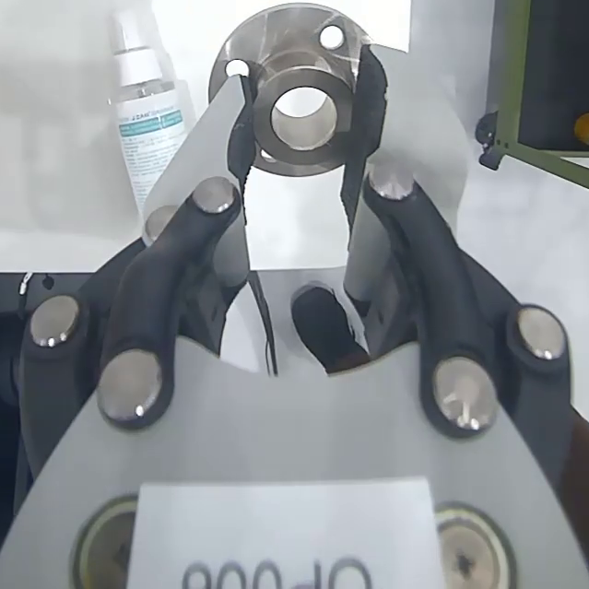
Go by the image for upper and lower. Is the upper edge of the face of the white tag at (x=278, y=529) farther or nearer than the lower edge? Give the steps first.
Normal (right, down, forward): x=-0.01, y=-0.53, z=-0.85
Result: Farther.
